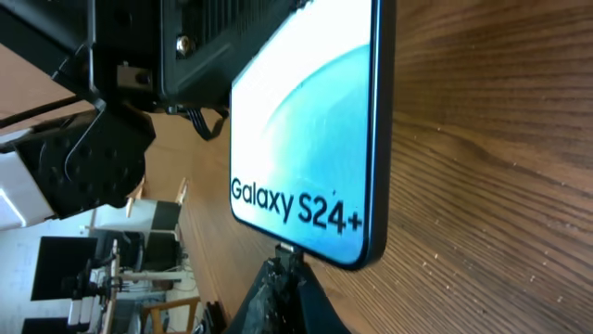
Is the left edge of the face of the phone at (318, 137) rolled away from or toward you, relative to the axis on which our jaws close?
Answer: Away
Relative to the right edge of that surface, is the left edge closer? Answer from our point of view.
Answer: No
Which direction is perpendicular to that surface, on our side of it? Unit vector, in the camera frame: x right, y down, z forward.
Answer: (-0.77, 0.02, -0.64)
